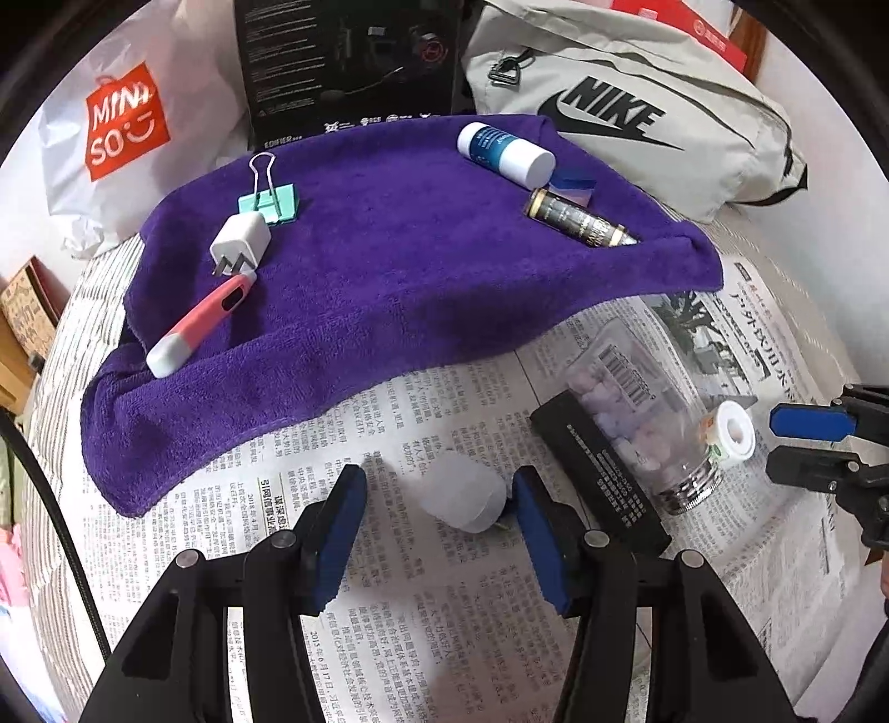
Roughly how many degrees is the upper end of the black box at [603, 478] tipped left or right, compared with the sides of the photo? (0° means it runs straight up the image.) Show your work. Ends: upper [545, 401]; lower [657, 556]
Result: Left by 36°
